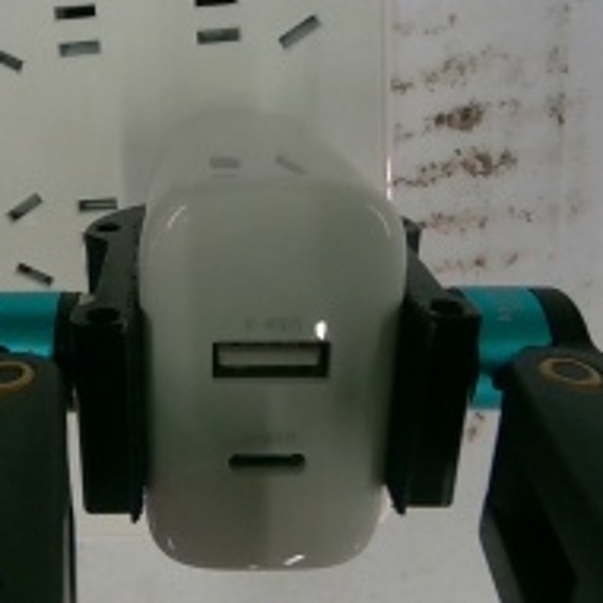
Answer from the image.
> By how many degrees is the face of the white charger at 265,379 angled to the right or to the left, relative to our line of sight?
to the right by 7 deg
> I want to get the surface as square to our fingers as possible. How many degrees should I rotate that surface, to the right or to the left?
turn it to the right by 1 deg
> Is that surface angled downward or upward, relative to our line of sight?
downward
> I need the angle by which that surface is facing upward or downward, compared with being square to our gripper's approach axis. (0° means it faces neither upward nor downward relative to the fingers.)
upward by 2 deg
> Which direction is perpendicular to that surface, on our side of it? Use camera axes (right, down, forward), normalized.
(0.16, 0.38, -0.91)
